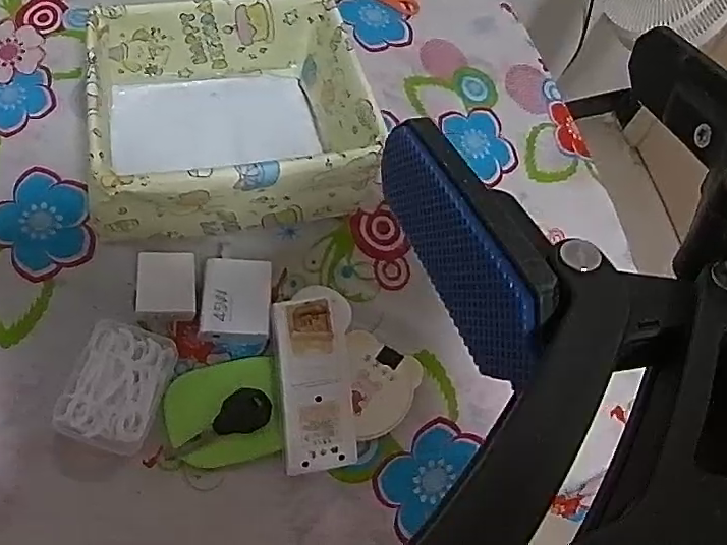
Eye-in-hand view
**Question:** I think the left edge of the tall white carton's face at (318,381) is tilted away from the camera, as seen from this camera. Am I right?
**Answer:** no

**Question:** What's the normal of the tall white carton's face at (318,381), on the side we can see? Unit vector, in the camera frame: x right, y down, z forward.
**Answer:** x=0.29, y=-0.18, z=-0.94

